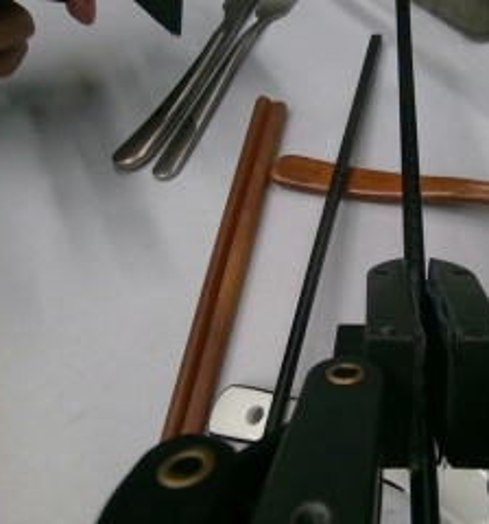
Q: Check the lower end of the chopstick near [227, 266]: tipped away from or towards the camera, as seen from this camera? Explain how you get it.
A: Ends: lower [181, 442]; upper [271, 100]
Axis, upper to lower (right, down, forward): (-0.20, 0.84, -0.51)
Result: towards
